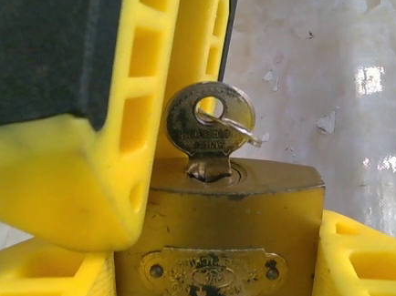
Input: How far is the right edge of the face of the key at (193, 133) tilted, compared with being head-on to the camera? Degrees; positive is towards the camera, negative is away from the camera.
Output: 3
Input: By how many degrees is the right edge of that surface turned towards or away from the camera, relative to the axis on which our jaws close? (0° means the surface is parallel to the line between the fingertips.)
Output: 0 degrees.
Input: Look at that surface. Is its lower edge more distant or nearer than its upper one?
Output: More distant.
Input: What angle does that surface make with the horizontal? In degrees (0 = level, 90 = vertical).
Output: 41 degrees.
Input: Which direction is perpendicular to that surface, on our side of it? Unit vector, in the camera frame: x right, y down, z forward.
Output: [-0.05, 0.28, -0.96]
